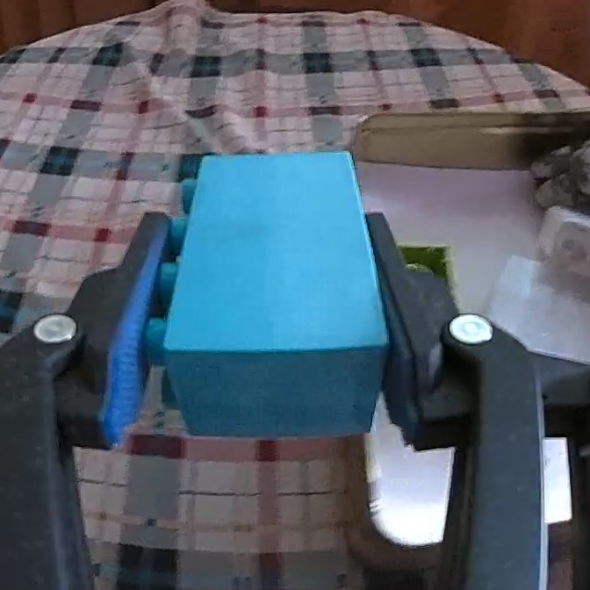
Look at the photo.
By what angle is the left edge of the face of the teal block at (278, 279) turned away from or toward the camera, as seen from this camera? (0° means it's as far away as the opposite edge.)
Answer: 3° away
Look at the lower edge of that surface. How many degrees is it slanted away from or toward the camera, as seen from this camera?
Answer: 44° toward
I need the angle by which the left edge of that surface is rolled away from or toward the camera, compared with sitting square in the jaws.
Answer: 4° away
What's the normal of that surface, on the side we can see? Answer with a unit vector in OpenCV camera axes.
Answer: (-0.02, -0.67, -0.74)
